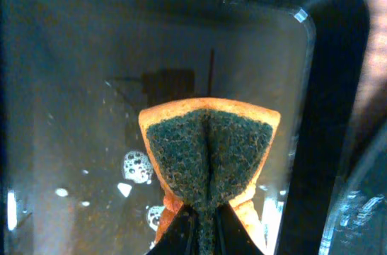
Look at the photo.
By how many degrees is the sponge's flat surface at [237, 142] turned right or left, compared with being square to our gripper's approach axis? right by 3 degrees
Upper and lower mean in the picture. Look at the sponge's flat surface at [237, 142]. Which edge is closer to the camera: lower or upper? lower
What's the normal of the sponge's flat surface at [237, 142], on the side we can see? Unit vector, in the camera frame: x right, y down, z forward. [-0.01, -0.27, -0.96]
